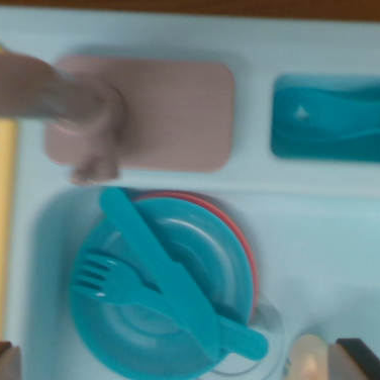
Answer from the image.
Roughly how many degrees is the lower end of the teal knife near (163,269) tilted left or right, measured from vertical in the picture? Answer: 36 degrees right
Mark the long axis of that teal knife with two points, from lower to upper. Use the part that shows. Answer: (225,353) and (105,189)
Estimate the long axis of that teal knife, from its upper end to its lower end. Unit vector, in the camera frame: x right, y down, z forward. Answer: (0.60, 0.80, 0.03)
